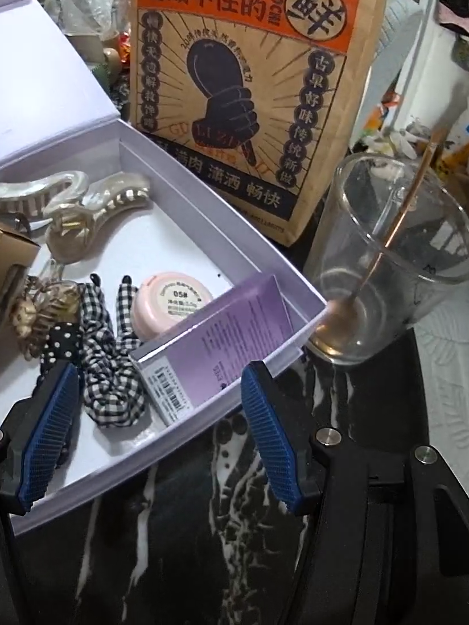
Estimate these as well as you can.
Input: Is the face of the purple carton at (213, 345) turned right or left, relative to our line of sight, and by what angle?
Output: 31° right
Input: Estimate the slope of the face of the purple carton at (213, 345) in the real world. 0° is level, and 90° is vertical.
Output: 41°
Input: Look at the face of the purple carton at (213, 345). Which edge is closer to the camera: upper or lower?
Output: Upper
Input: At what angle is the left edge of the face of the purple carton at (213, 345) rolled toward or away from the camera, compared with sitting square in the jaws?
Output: 22° toward
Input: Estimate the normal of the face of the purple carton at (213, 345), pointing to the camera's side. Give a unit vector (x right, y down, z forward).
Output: x=0.56, y=0.11, z=-0.82
